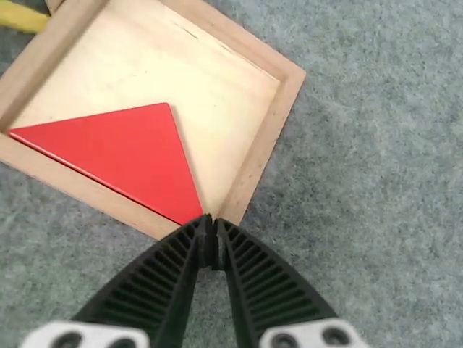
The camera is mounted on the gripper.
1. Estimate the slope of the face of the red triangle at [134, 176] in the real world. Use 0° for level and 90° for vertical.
5°
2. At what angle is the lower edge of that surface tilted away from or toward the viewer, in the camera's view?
toward by 6°
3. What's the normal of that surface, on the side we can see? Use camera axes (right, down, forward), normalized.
x=0.36, y=-0.12, z=-0.93
